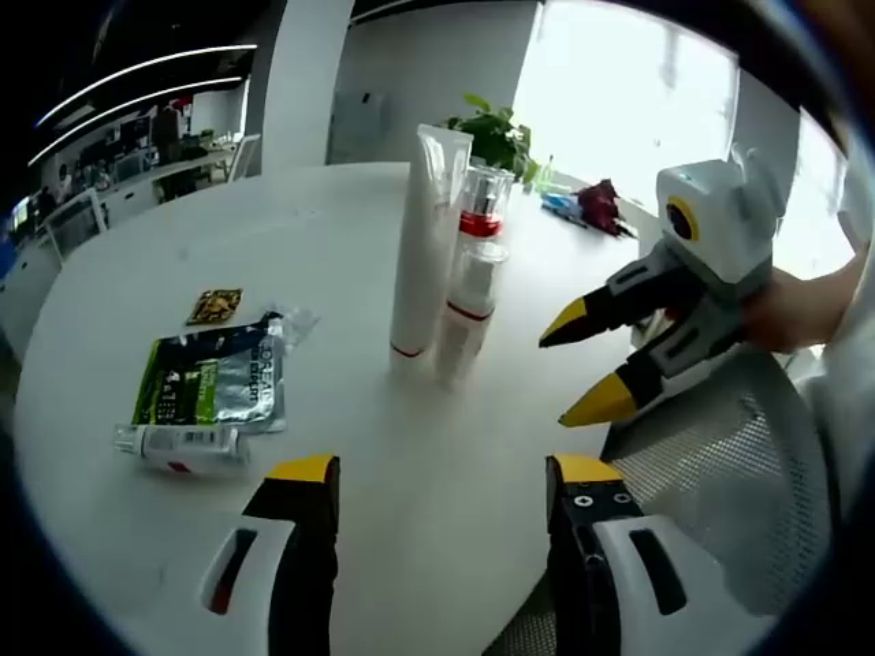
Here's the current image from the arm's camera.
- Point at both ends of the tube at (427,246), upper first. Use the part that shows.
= (448,128) and (408,366)
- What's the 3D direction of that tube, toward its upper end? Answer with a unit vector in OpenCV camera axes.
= [0.16, -0.80, -0.58]
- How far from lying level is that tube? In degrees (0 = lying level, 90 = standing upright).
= 87°.
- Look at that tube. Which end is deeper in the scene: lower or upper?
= The lower end.
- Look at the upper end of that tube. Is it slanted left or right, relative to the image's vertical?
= Right.
